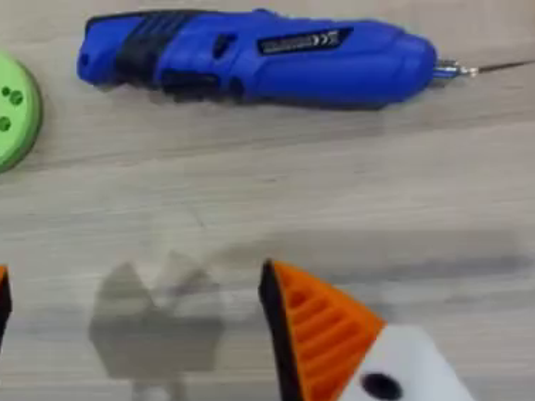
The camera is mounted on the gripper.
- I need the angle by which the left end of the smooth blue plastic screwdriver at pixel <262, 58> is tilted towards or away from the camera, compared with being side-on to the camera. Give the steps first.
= Ends: left <78, 44>; right <476, 75>
Axis, right to left (right, down, forward): (-0.99, -0.14, -0.08)
Result: 2° towards the camera
